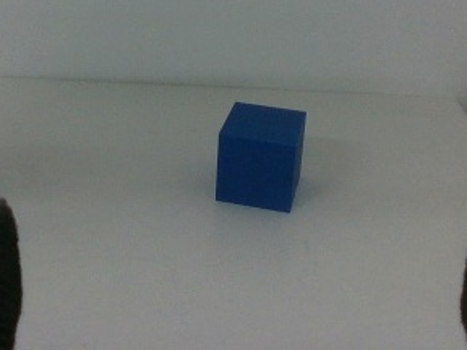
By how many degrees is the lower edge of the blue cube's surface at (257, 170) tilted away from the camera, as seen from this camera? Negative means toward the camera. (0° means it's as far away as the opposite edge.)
35
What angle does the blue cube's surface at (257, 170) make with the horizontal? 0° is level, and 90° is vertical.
84°
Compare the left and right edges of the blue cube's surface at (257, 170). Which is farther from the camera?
the left edge
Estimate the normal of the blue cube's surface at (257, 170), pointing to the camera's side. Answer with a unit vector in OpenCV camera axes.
x=-0.19, y=0.57, z=-0.80
